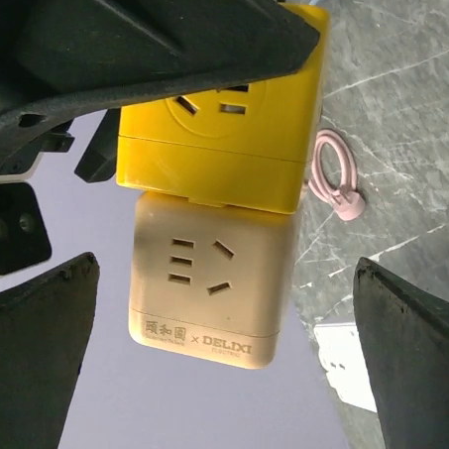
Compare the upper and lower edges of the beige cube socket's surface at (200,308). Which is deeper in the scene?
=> lower
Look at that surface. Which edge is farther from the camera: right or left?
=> left
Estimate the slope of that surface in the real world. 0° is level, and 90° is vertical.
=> 52 deg
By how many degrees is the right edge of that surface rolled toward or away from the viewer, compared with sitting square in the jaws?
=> 13 deg toward
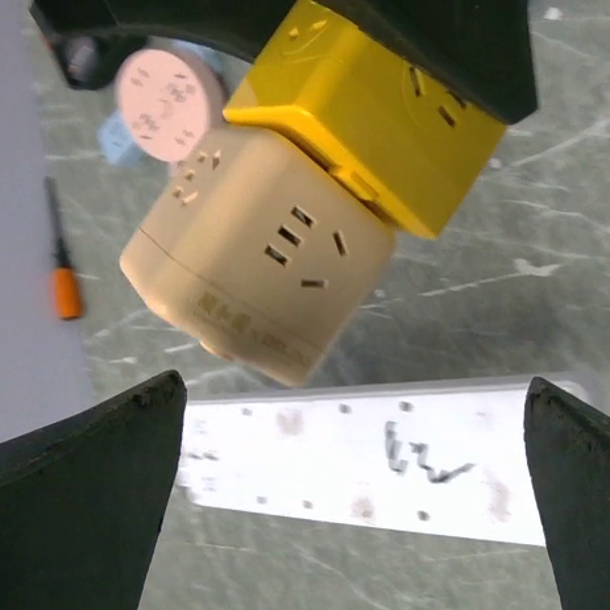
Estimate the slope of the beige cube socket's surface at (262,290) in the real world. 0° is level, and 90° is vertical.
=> 62 deg
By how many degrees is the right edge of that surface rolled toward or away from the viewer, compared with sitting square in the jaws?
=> 30 deg away
